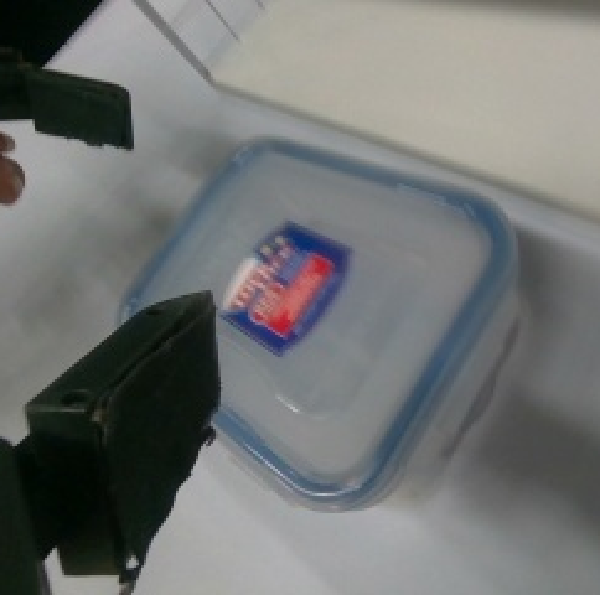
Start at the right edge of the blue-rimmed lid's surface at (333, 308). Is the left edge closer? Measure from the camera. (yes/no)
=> no
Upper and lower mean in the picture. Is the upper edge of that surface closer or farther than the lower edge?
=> farther
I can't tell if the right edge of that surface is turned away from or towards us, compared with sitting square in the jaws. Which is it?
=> towards
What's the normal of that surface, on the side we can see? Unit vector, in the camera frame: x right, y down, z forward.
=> x=-0.51, y=-0.43, z=-0.74
